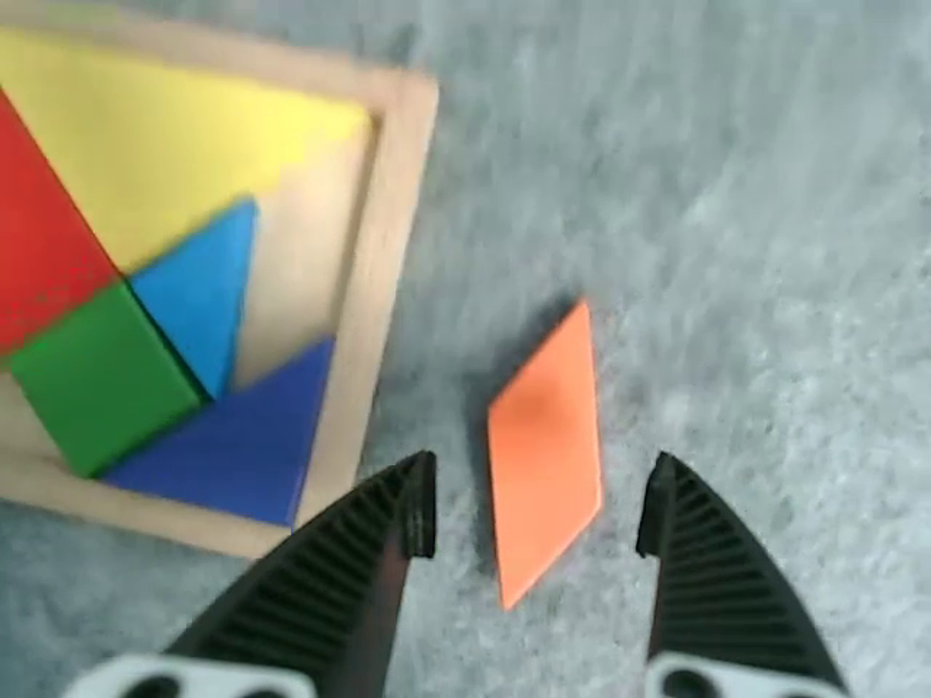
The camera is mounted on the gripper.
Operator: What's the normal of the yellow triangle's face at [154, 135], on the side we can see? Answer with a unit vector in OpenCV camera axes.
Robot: [-0.06, 0.02, -1.00]
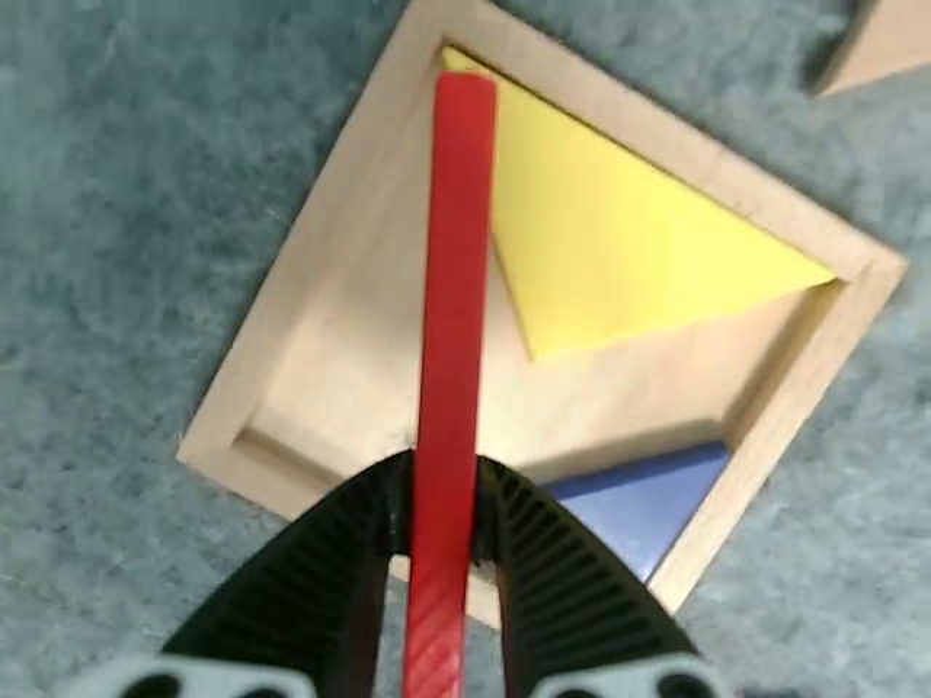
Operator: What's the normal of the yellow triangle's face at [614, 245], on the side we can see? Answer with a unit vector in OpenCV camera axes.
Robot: [0.00, 0.16, -0.99]
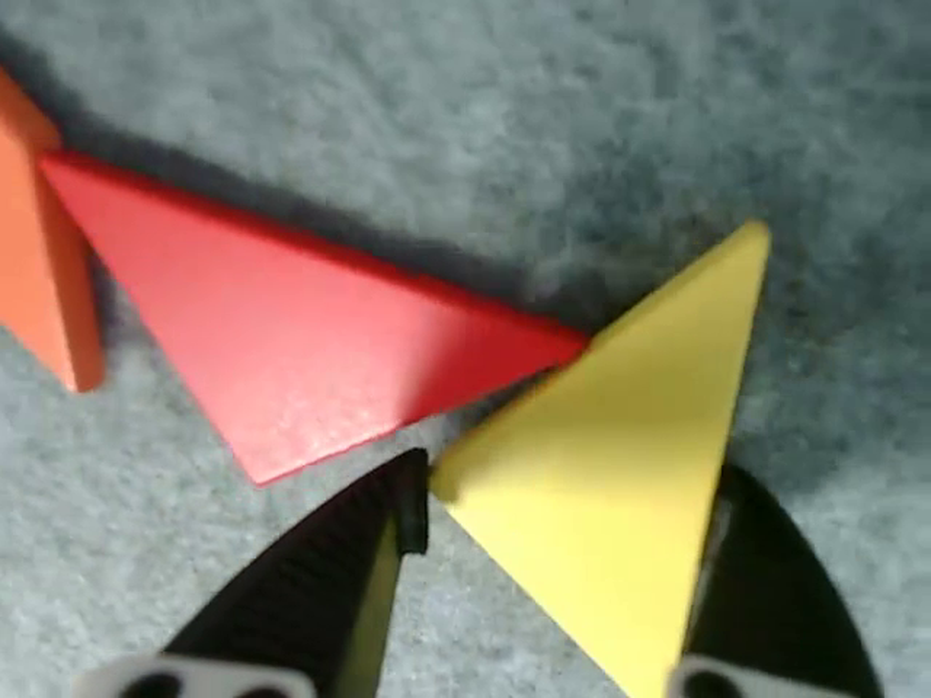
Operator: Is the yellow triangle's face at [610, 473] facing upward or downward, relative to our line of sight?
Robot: downward
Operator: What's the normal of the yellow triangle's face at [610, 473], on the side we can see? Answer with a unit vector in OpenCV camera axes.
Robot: [-0.24, 0.36, -0.90]
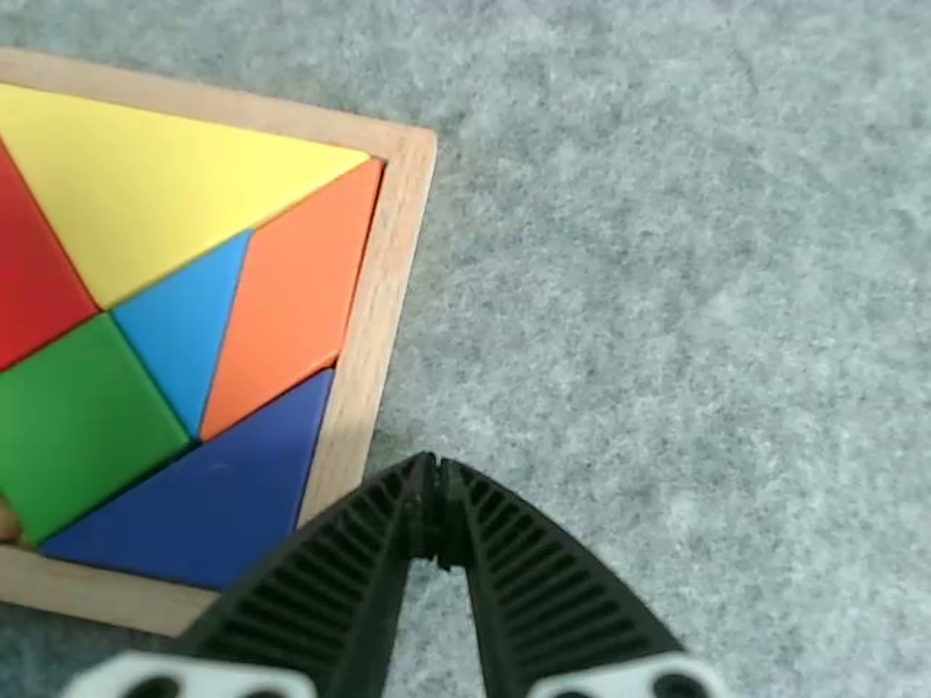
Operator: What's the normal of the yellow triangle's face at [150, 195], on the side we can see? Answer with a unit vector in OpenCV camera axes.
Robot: [0.05, -0.27, -0.96]
